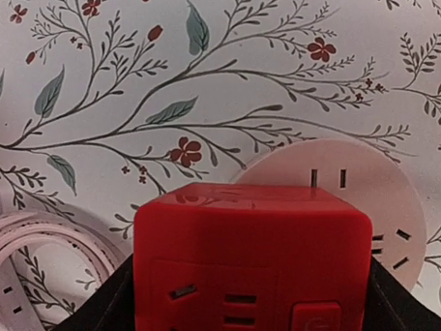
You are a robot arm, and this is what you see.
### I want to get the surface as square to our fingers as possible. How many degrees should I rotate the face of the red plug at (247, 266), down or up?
Turn it 33° down

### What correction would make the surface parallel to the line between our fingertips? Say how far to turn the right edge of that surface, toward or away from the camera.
Turn it 1° away from the camera

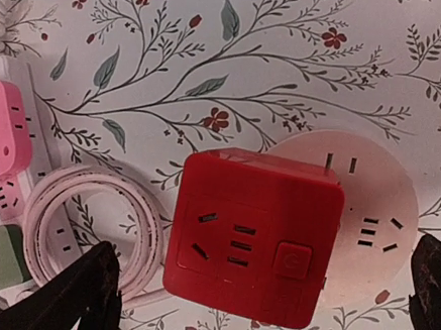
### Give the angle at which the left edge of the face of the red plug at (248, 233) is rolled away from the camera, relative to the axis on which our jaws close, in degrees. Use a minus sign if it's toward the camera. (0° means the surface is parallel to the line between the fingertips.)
9

